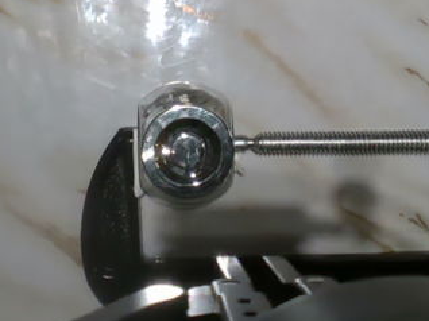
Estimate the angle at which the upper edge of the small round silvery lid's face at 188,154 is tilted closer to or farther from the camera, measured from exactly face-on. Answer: 4° closer.
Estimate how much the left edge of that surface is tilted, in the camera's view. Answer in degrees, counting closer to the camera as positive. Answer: -2
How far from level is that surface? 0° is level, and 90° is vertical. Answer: 5°.
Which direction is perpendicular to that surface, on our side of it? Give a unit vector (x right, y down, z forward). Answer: [0.00, 0.09, -1.00]
